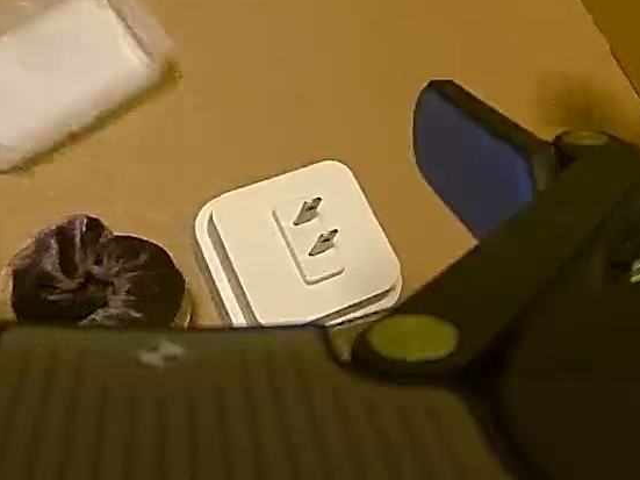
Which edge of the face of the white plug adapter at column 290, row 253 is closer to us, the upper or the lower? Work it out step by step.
Normal (right, down, forward): (0.16, -0.24, -0.96)
Result: lower

